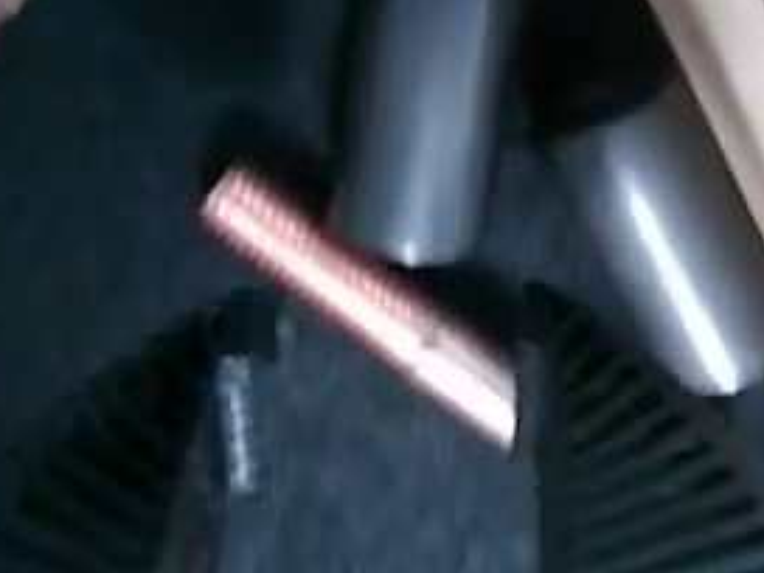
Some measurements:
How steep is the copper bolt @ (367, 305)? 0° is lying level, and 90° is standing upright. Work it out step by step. Ends: right (528, 422); left (210, 191)
Axis, left to right (right, down, forward): (0.78, 0.57, 0.25)
Up: (0.04, 0.41, -0.91)
Result: 2°
